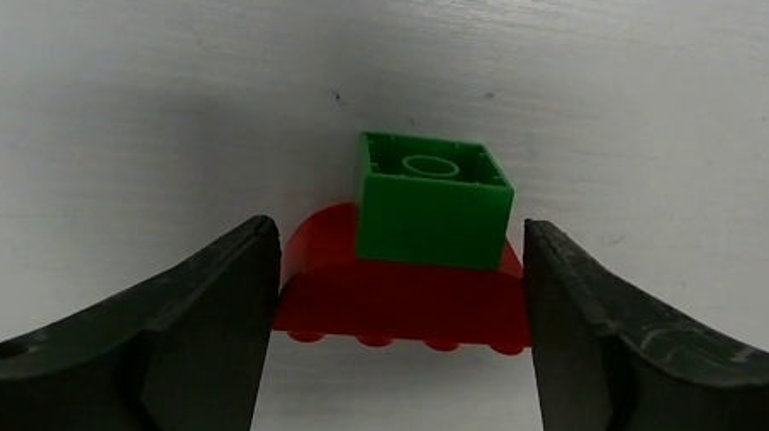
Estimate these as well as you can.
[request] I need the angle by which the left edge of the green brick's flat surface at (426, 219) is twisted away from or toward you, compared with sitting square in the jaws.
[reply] toward me by 7°
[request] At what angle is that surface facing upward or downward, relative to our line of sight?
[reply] downward by 27°
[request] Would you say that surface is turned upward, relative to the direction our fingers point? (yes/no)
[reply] yes
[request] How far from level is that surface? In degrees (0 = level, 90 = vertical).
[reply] 3°
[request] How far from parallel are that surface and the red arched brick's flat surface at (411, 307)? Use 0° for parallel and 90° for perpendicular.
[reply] 1°
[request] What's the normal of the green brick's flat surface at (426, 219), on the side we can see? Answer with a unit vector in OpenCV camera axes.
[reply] x=0.06, y=0.44, z=-0.89
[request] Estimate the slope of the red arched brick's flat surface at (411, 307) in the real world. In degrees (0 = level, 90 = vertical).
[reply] 4°
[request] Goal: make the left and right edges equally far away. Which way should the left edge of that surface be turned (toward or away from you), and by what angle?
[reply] turn it away from me by 6°
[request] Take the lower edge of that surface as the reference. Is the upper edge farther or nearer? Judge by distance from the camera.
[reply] nearer
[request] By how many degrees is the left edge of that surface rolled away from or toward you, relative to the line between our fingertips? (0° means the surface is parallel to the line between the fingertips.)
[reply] toward me by 6°
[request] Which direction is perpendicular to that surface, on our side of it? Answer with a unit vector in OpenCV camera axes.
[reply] x=0.04, y=0.46, z=-0.89
